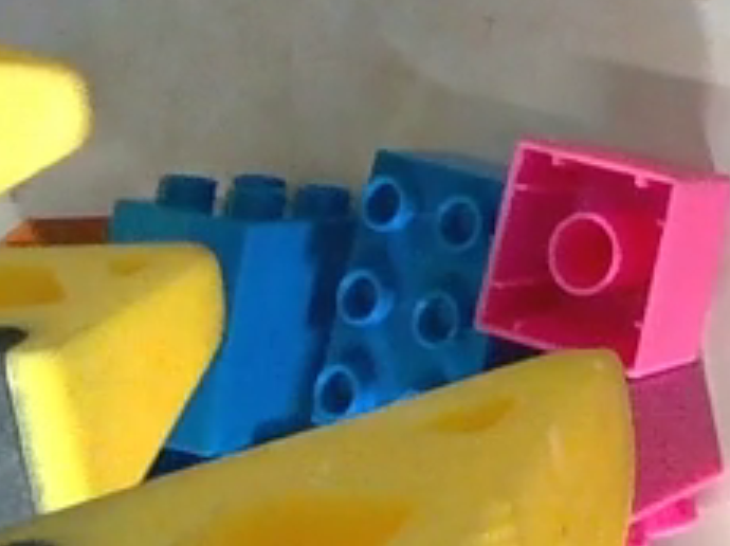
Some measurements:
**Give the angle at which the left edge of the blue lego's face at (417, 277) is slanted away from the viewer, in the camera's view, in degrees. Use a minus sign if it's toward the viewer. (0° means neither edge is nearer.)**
37

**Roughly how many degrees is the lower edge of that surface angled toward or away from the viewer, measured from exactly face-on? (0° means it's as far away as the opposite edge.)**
Away from the viewer by 4°.

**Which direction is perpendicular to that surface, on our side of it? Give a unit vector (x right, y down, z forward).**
(-0.62, 0.04, -0.78)

